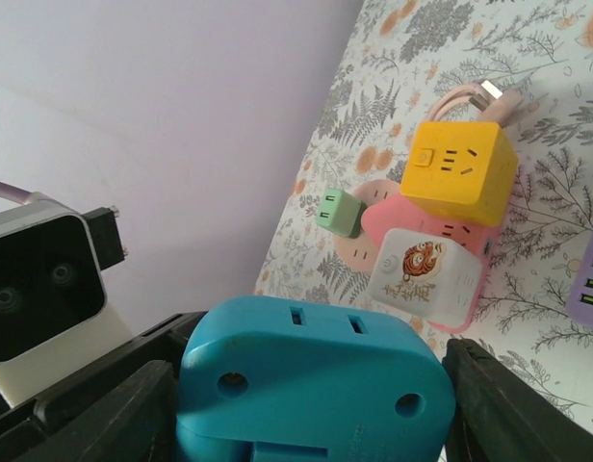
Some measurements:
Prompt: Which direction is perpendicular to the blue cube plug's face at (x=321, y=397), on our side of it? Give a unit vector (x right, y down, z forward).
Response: (0.09, 0.17, -0.98)

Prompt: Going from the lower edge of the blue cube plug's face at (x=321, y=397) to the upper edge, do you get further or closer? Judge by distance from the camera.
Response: closer

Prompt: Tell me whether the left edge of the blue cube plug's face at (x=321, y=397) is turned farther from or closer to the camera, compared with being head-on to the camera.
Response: closer

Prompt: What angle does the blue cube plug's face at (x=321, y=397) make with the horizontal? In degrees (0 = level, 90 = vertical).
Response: 73 degrees

